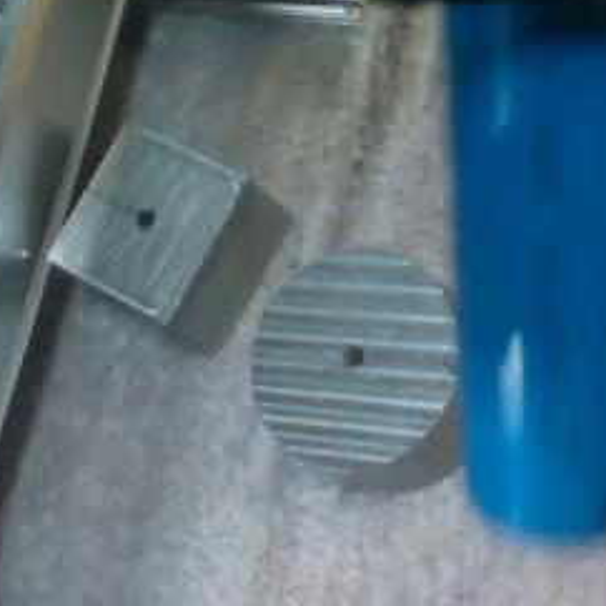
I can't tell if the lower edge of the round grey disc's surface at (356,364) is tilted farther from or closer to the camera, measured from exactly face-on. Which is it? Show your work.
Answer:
Normal (right, down, forward): (-0.38, -0.23, -0.89)
Result: Closer to the camera.
